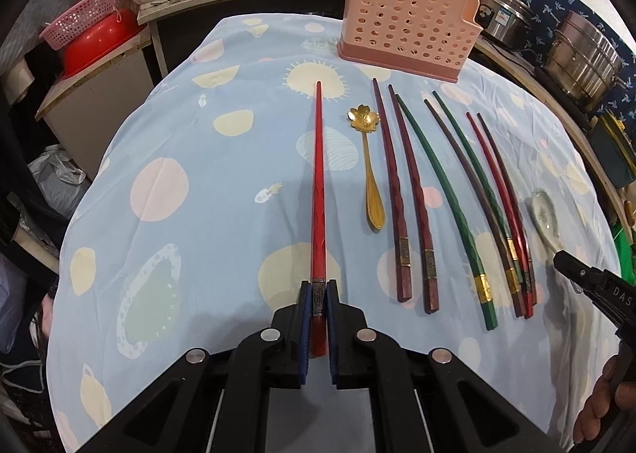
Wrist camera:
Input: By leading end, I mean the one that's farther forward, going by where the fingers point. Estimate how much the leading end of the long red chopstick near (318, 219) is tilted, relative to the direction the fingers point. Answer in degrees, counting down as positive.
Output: -45
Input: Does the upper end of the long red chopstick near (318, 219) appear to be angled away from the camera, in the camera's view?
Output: Yep.
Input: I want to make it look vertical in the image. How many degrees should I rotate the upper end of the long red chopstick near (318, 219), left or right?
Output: 0°.
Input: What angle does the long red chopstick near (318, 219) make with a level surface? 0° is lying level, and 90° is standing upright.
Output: 3°.
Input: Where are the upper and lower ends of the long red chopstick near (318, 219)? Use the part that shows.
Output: (319, 81) and (318, 356)
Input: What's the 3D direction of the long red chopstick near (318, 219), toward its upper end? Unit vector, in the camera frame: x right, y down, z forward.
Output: [0.00, -0.87, 0.49]
